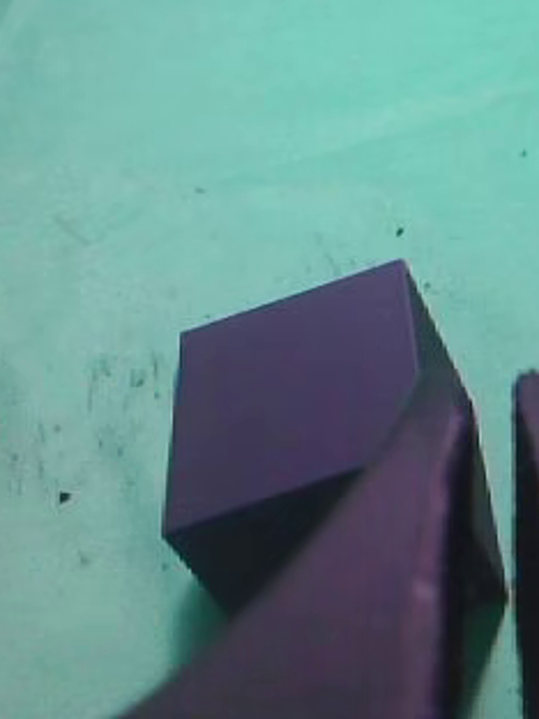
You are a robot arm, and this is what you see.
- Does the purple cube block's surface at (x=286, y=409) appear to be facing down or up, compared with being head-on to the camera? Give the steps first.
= Normal (right, down, forward): (-0.43, -0.62, -0.65)
Result: up
